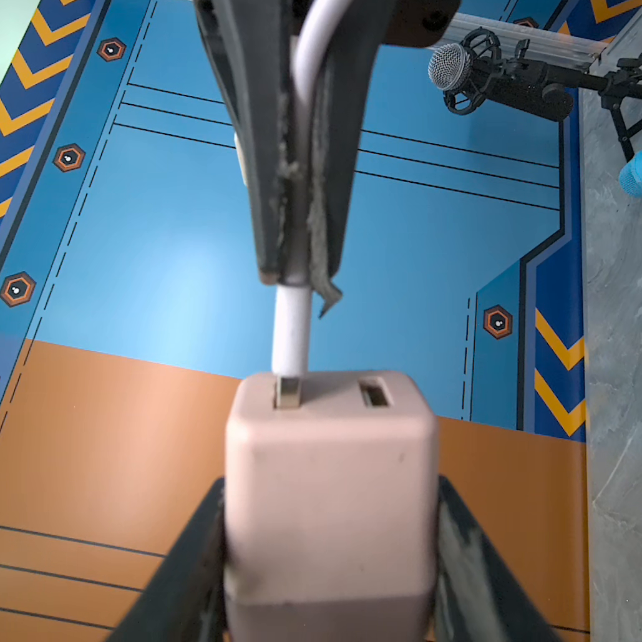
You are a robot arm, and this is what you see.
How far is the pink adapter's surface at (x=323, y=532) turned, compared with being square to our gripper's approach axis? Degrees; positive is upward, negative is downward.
24
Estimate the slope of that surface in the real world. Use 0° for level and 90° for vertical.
87 deg
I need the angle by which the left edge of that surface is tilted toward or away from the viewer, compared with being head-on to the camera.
4 deg toward
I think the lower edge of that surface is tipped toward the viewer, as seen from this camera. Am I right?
nope
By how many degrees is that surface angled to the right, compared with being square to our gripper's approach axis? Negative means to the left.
5
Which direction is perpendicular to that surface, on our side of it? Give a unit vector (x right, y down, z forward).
x=0.04, y=0.18, z=-0.98
